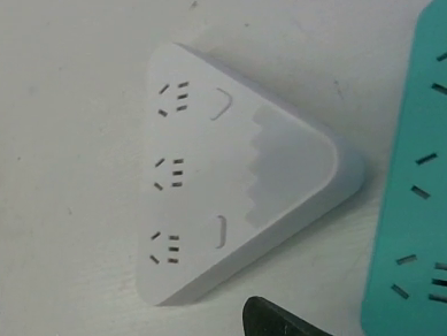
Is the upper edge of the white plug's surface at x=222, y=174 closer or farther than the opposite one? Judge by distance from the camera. Farther.
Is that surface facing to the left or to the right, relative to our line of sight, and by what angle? Left by 35 degrees.
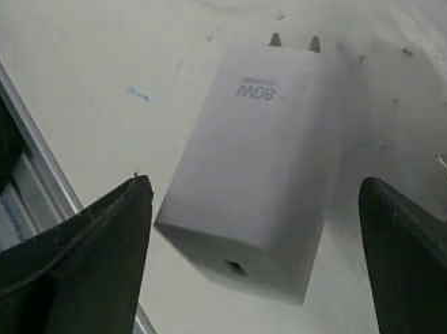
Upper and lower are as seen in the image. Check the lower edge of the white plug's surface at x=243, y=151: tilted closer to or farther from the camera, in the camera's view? Closer.
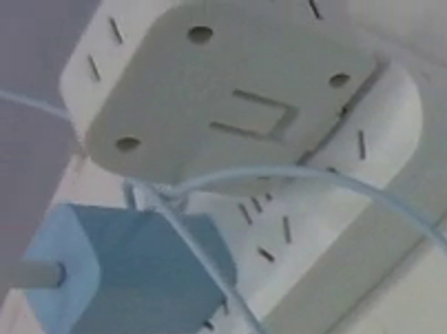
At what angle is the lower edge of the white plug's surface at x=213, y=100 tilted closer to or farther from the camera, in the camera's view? Farther by 50 degrees.
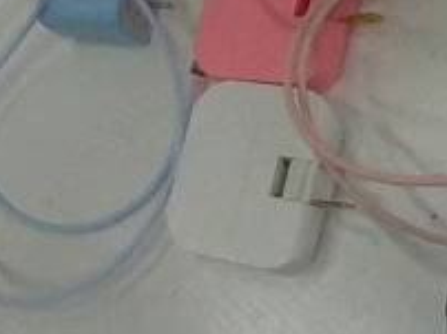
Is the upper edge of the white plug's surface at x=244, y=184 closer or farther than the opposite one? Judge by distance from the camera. Farther.
